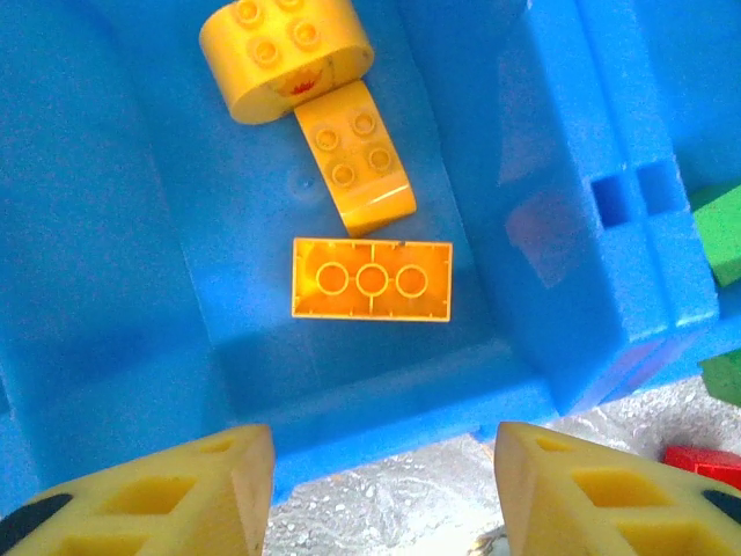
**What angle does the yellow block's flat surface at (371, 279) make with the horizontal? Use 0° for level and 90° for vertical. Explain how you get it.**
Normal (right, down, forward): [-0.04, 0.02, -1.00]
Up: [0.00, 0.03, -1.00]
Result: 3 degrees

